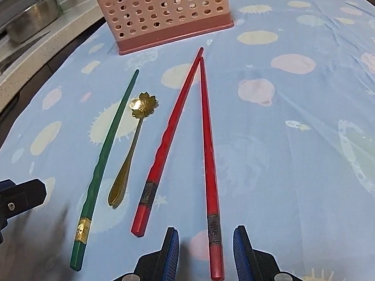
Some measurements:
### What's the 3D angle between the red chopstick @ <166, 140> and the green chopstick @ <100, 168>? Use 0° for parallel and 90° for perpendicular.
8°

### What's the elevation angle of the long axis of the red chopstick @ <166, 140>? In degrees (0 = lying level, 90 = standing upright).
1°

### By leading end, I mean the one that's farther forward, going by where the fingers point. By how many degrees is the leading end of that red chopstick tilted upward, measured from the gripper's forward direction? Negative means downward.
42

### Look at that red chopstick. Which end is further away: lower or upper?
Upper

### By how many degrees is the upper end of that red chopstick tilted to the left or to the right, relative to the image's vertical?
Right by 19°

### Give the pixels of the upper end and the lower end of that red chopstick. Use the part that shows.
<202, 47> and <136, 236>

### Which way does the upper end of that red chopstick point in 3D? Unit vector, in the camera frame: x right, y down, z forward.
[0.21, -0.74, 0.64]

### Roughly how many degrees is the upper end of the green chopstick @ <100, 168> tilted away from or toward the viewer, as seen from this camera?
Away by 39°

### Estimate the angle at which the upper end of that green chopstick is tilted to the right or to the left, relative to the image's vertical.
Right by 17°

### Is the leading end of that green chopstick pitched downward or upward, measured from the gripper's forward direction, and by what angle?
Up by 41°

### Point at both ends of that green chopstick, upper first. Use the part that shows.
<138, 69> and <75, 270>

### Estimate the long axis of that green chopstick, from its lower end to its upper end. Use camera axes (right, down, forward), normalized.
[0.07, -0.74, 0.67]

